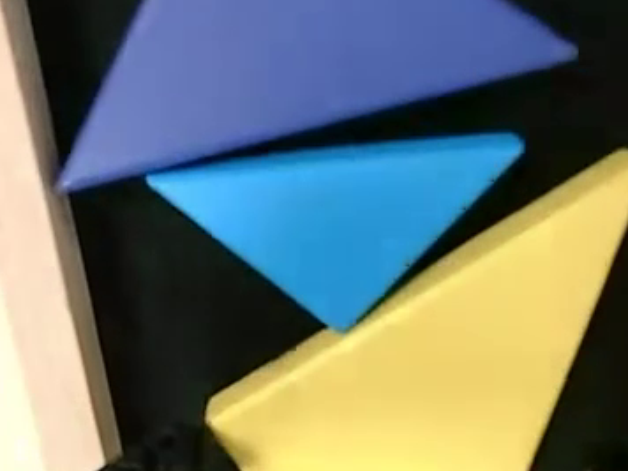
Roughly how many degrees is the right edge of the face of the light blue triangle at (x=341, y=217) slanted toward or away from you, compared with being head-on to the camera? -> away by 2 deg
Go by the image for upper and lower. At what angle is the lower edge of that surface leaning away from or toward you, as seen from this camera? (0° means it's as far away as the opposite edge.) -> away by 19 deg
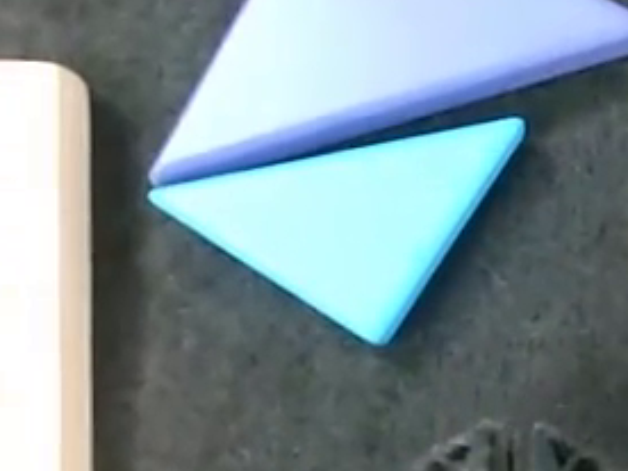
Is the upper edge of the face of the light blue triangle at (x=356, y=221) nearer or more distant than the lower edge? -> more distant
